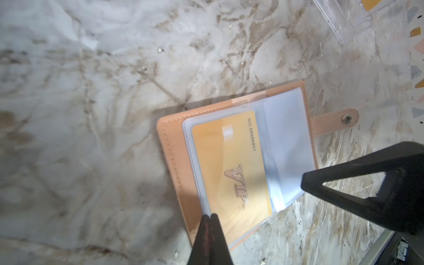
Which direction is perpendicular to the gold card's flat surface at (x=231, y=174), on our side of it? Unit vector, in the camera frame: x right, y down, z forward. (0.47, -0.01, -0.88)
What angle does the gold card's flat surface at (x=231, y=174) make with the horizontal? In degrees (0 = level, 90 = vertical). 2°
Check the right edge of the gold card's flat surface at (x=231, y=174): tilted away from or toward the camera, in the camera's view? away from the camera
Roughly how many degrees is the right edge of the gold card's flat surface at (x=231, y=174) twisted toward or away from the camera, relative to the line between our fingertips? away from the camera by 27°
